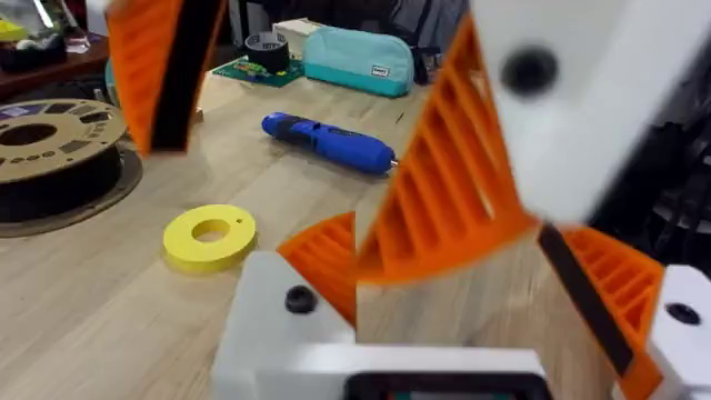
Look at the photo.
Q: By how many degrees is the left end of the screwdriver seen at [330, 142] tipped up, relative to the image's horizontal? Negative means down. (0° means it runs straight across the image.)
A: 19
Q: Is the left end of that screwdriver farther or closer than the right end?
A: farther
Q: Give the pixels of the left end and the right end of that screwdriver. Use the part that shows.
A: [263, 118] and [395, 164]
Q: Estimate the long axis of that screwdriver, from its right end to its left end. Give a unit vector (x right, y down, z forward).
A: (-0.83, -0.34, 0.43)
